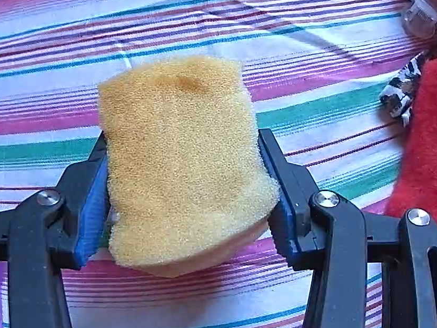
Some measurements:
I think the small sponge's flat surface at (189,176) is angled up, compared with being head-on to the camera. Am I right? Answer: Yes.
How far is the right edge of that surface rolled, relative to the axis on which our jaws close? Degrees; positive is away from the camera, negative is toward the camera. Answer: -3
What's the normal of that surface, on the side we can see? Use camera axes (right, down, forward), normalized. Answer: (0.03, -0.35, -0.93)
